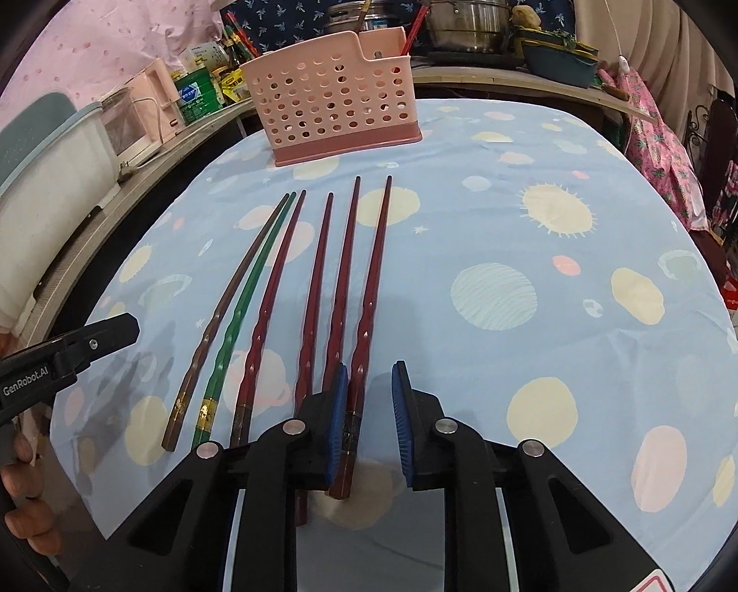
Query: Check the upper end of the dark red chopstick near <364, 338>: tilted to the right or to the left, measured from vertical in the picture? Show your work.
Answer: Ends: upper <389, 175>; lower <340, 499>
Result: Right.
